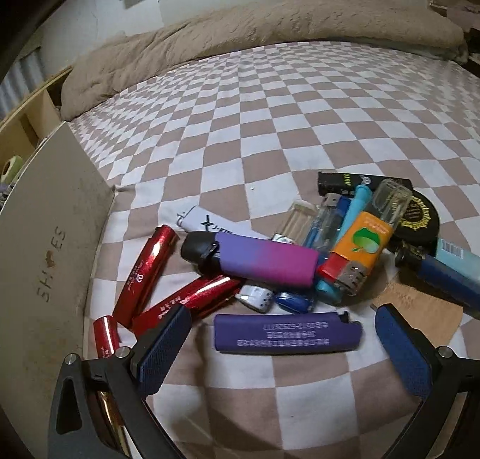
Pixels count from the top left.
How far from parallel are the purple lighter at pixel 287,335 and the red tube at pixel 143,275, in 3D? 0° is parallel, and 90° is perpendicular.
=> 69°
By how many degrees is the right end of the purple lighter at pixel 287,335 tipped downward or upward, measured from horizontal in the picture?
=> 2° up
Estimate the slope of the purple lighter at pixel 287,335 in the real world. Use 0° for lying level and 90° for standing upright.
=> 0°
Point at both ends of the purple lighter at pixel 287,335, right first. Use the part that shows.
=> 361,329 and 213,334
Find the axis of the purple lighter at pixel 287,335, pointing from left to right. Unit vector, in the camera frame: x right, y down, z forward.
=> x=0.96, y=-0.07, z=-0.26
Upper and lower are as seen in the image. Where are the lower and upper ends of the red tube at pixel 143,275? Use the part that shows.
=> 121,324 and 170,227
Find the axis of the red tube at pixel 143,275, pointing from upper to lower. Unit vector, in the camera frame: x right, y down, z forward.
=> x=-0.42, y=0.81, z=-0.41
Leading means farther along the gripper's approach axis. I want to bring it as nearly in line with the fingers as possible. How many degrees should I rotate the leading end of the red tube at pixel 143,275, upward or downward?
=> turn it 48° down
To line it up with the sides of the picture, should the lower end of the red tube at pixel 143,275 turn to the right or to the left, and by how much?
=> turn it 26° right
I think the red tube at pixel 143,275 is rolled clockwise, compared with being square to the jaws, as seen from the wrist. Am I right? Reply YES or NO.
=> YES
